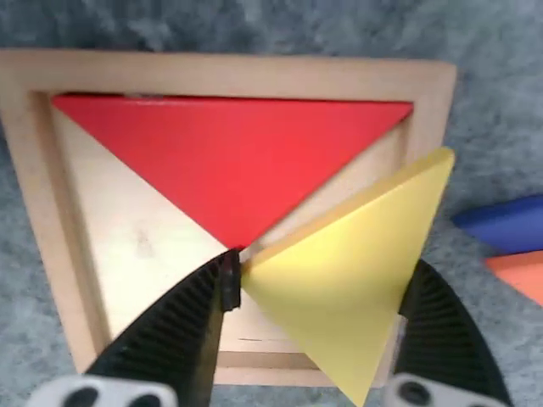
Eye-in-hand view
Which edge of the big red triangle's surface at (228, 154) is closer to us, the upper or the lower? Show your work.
Normal (right, down, forward): x=0.03, y=0.48, z=-0.88
Result: Upper

